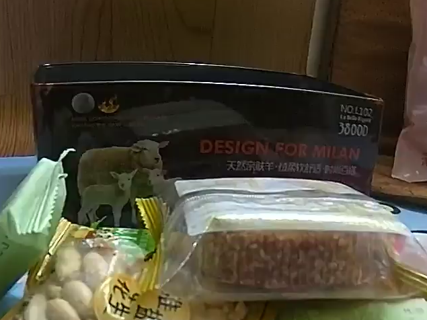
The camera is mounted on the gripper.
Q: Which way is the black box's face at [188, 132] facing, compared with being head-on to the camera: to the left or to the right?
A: to the right
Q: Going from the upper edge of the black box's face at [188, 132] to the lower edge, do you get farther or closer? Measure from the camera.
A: farther
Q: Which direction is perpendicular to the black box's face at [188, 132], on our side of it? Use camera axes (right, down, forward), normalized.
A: [0.21, 0.26, -0.94]
